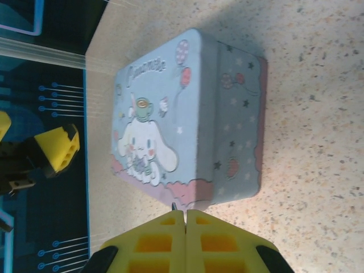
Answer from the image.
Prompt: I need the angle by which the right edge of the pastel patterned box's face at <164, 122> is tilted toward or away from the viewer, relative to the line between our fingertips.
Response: 54° toward the viewer

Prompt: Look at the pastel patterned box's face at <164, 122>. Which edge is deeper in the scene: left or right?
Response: the left edge

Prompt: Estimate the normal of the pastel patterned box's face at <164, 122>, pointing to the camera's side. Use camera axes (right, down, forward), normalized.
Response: [-0.82, -0.01, -0.58]

